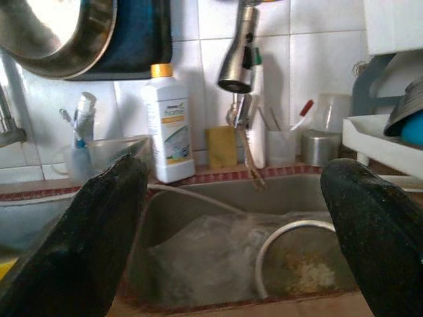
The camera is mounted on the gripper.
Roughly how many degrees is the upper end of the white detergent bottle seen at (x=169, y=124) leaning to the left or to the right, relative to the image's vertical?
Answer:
8° to the left.
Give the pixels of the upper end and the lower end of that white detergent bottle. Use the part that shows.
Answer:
(x=162, y=63) and (x=177, y=181)
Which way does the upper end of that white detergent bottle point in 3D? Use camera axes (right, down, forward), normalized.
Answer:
[-0.09, -0.96, -0.26]
